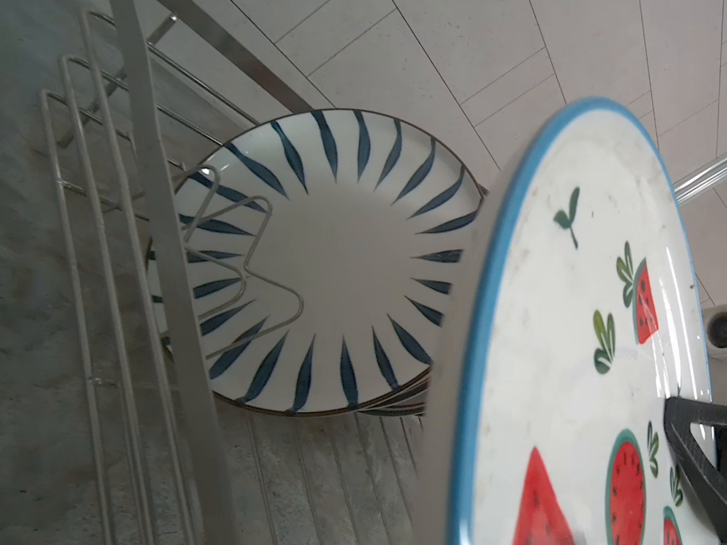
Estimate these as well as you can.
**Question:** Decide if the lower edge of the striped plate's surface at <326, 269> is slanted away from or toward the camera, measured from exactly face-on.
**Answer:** toward

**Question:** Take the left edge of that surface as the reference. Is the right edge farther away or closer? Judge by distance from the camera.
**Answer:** closer

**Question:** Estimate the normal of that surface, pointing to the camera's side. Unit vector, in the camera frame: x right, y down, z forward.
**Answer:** (-0.28, -0.44, -0.85)

